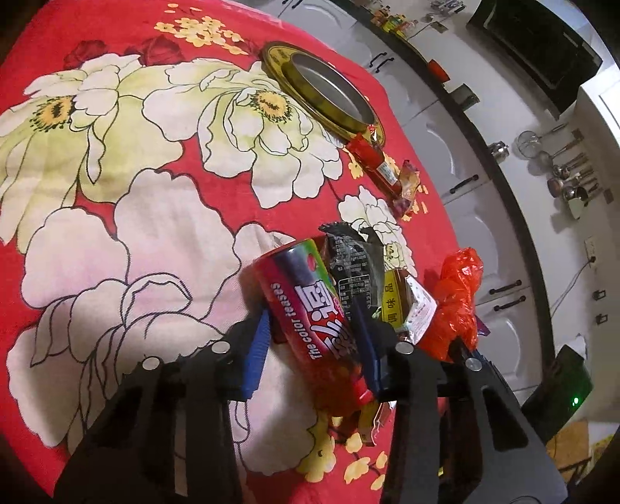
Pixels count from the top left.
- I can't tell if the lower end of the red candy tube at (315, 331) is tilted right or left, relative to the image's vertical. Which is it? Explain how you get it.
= Ends: lower (351, 413); upper (282, 246)
Result: right
